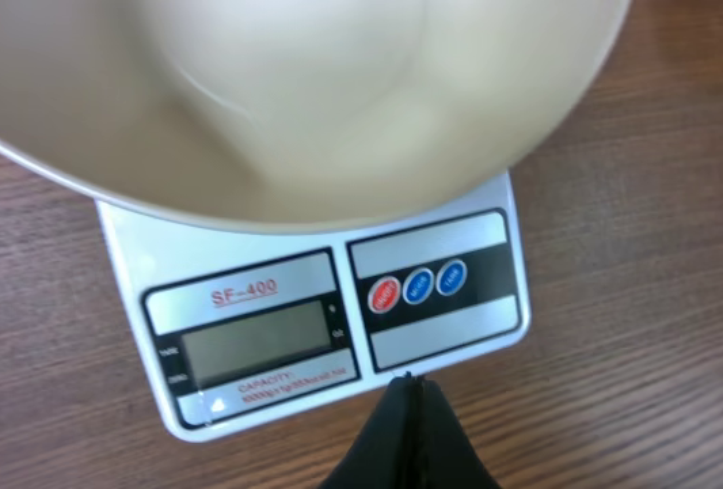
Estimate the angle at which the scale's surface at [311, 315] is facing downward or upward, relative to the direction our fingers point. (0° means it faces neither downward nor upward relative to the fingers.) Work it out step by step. Normal (right, down, forward): x=0.15, y=0.12, z=-0.98
Fingers: x=0.12, y=-0.44, z=0.89
Result: 19 degrees upward.
